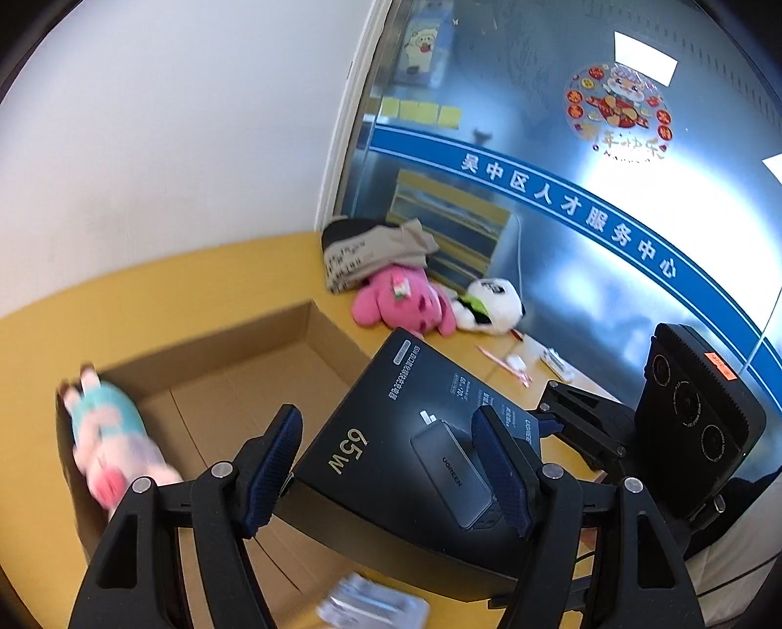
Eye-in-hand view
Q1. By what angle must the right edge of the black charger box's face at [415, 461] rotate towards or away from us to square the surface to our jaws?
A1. turn it 24° towards us

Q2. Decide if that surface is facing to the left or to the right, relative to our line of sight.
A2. right

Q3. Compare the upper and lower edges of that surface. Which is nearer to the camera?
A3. lower

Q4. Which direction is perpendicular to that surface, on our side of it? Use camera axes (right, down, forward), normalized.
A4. x=0.43, y=-0.68, z=-0.60

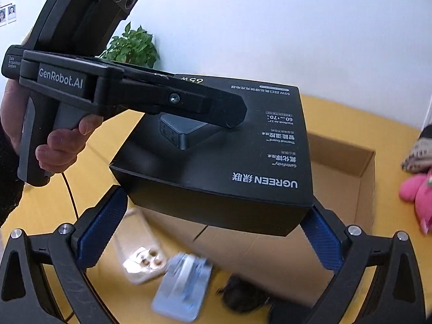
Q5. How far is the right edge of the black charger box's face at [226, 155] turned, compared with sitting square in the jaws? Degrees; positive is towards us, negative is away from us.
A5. 3

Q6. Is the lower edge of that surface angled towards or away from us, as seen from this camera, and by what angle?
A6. 38° towards

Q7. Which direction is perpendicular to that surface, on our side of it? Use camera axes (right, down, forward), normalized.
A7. x=-0.01, y=-0.59, z=-0.81

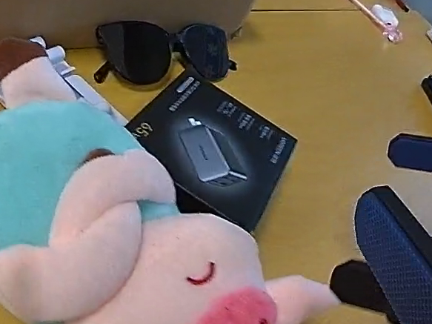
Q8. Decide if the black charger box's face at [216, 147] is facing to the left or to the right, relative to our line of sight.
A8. right

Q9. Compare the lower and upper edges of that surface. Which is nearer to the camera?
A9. lower

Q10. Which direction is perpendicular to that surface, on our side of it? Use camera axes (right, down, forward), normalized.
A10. x=0.41, y=-0.60, z=-0.69

